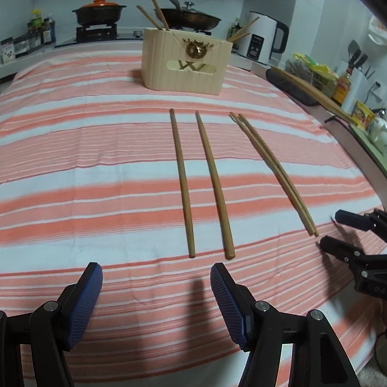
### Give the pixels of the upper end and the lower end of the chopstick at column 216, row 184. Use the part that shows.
column 196, row 111 and column 230, row 259

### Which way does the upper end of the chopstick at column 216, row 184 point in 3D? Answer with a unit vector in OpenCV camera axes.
[-0.09, -0.76, 0.65]

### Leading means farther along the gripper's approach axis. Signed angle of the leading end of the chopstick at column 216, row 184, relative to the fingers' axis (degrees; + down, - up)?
-40

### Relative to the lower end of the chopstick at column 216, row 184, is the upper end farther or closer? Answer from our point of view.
Farther.

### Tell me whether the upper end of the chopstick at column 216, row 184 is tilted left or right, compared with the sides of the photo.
Left.

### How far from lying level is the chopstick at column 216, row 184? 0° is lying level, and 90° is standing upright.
1°.

